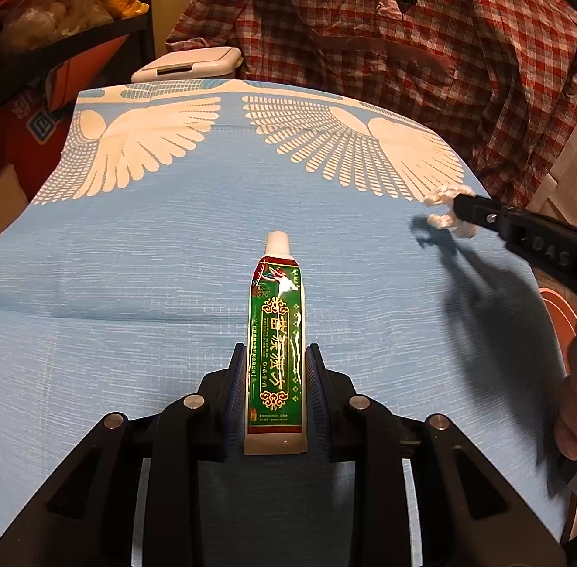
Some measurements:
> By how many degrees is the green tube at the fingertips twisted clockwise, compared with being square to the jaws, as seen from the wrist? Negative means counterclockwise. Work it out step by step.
Ends: upper column 279, row 232; lower column 272, row 456
Axis, lower to upper (right, down, forward): x=0.01, y=-0.88, z=0.47
Fingers: x=-0.05, y=-0.26, z=0.96
Result: 2
